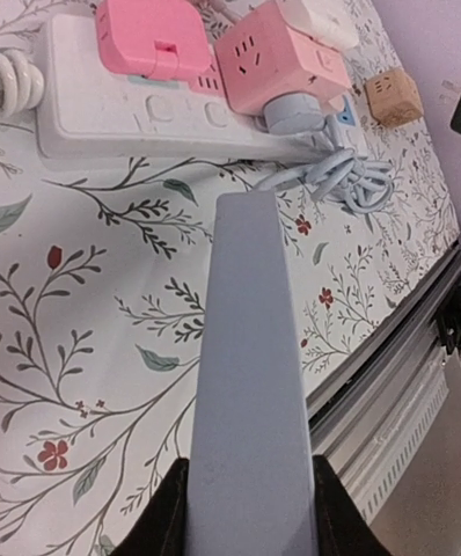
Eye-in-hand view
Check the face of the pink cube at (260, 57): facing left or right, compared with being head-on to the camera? Left.
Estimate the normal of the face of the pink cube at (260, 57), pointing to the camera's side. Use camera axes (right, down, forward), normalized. x=-0.67, y=0.20, z=-0.71
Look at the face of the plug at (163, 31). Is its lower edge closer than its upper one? Yep.
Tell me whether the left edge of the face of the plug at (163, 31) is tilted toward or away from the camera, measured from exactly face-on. Toward the camera.
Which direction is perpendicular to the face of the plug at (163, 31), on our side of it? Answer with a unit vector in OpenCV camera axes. x=0.64, y=-0.15, z=-0.75
